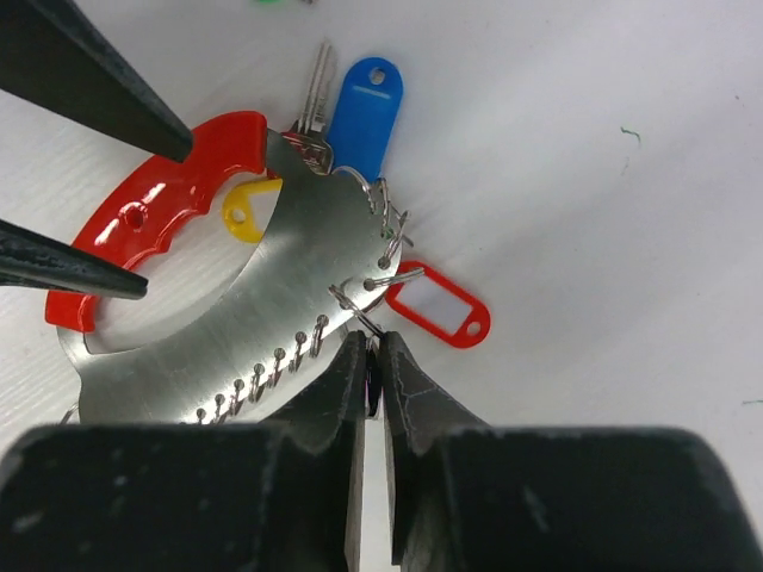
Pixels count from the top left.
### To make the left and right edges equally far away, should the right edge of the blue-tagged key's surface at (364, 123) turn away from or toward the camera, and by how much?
Turn it away from the camera by 5 deg.

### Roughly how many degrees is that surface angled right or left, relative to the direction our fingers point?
Left by 5 deg.

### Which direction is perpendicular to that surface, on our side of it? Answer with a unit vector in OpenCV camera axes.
[-0.06, 0.19, -0.98]

